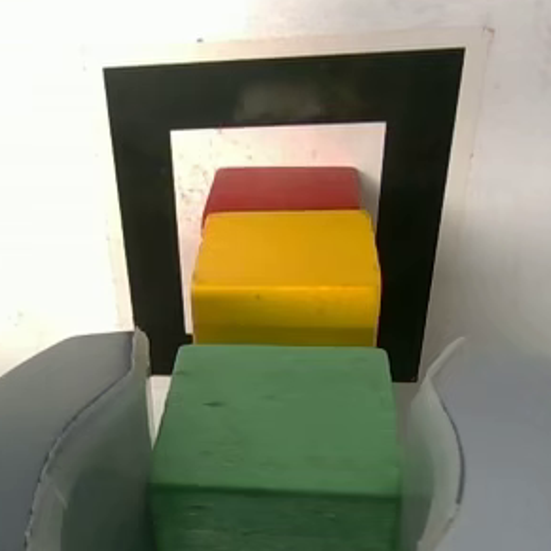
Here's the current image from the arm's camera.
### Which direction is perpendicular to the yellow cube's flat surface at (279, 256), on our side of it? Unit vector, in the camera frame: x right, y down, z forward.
[-0.01, -0.87, -0.49]

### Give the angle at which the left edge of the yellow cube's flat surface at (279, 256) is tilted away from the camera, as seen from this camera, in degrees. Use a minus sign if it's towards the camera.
2

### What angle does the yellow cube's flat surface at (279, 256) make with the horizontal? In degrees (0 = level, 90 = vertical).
88 deg

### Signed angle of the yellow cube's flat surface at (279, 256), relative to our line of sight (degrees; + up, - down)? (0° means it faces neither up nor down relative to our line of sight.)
62

